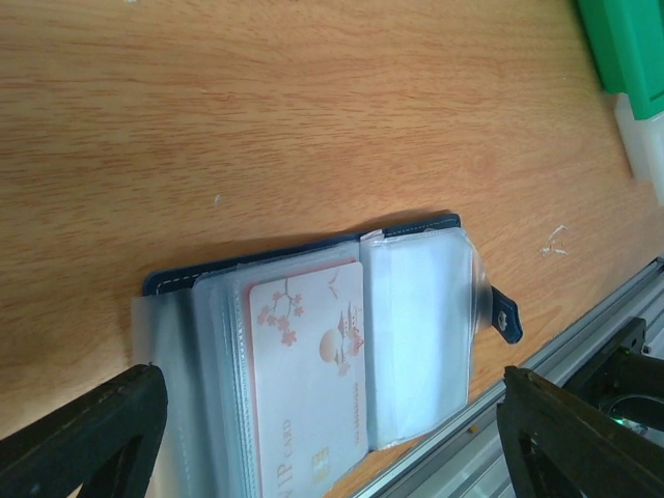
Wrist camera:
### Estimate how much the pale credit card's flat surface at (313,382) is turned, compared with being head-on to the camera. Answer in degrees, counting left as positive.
-44

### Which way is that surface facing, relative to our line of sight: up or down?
down

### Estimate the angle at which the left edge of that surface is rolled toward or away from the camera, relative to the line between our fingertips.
toward by 44°

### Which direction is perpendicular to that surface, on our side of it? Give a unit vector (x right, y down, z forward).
[0.69, 0.07, -0.72]

